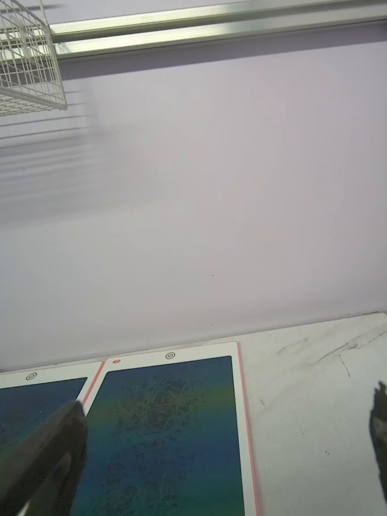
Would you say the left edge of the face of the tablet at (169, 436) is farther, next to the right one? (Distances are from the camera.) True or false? true
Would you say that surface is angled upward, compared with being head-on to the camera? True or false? true
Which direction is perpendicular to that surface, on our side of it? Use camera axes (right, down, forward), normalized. (-0.14, -0.94, -0.32)
